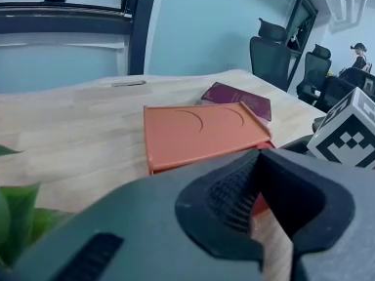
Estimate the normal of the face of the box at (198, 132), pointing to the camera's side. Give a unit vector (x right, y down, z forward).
(0.09, -0.66, -0.75)
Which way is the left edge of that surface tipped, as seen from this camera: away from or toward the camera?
Toward the camera.
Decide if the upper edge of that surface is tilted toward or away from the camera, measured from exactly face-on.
Away from the camera.
